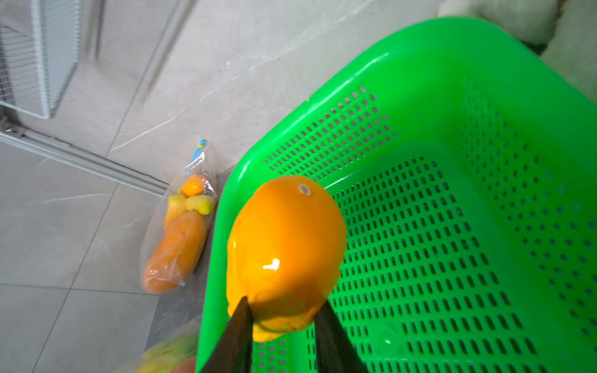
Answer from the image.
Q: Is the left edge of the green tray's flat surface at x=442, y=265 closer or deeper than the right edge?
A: Deeper.
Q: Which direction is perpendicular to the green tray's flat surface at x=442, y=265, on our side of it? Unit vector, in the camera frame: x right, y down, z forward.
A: x=-0.63, y=-0.37, z=-0.68
